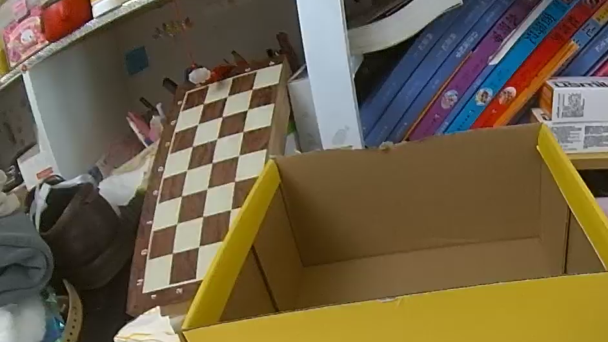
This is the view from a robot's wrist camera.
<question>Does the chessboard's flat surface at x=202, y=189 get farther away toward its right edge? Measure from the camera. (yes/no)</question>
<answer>No</answer>
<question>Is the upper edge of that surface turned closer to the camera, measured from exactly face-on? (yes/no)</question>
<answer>No</answer>
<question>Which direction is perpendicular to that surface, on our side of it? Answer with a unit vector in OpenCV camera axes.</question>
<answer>[-0.31, -0.58, -0.76]</answer>
